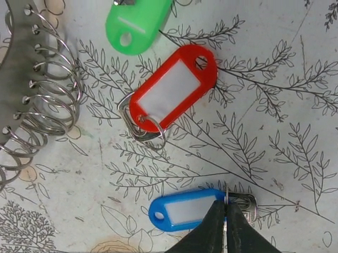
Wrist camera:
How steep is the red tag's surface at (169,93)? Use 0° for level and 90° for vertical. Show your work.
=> Normal (right, down, forward): x=-0.28, y=0.19, z=-0.94
Up: x=-0.27, y=0.23, z=-0.93
Result: 2 degrees
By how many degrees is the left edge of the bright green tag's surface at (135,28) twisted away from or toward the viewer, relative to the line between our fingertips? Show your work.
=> Normal (right, down, forward): x=-0.32, y=0.18, z=-0.93
Line between the fingertips: x=0.98, y=-0.02, z=-0.21
Result: 7 degrees away from the viewer
